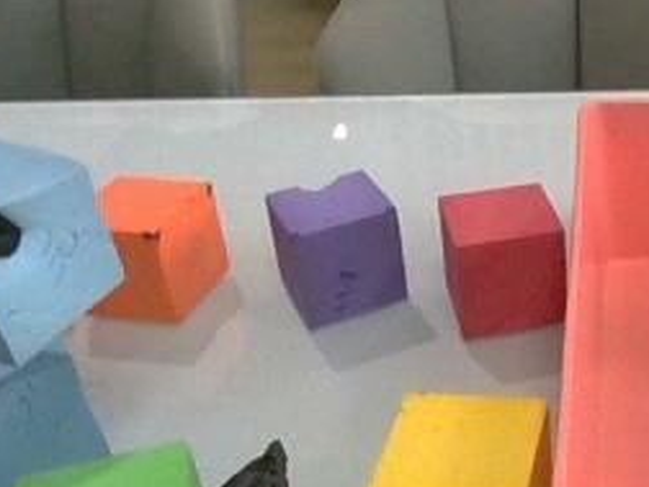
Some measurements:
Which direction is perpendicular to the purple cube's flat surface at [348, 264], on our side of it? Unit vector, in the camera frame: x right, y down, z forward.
[0.30, 0.45, -0.84]
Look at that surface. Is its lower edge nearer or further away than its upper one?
Further away.
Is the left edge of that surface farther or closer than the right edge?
Closer.
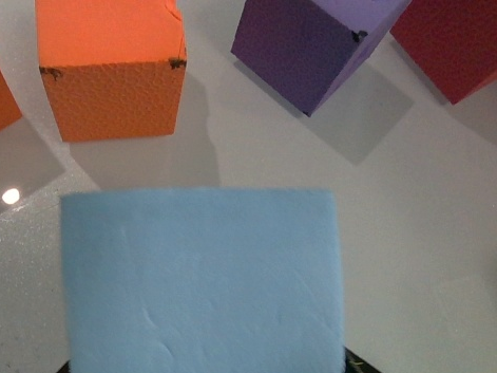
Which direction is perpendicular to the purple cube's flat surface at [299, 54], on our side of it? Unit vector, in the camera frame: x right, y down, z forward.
[-0.61, 0.66, -0.43]
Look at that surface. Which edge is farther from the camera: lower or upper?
Lower.
